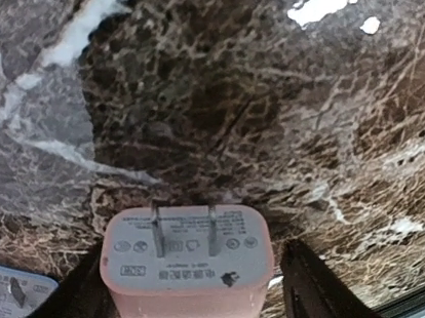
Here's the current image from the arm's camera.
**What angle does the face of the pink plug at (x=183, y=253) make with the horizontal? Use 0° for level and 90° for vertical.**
81°

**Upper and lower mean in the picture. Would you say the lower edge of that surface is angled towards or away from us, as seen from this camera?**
towards

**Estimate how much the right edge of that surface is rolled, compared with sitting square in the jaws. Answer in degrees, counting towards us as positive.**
-2

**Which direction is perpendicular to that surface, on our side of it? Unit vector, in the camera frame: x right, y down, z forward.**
x=0.05, y=-0.61, z=-0.79

